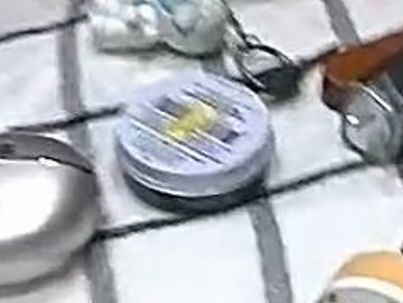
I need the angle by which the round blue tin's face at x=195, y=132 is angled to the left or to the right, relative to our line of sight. 4° to the left
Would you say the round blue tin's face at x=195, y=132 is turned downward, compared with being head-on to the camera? No
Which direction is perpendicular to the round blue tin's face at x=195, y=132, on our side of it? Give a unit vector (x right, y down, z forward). (-0.04, -0.74, -0.67)
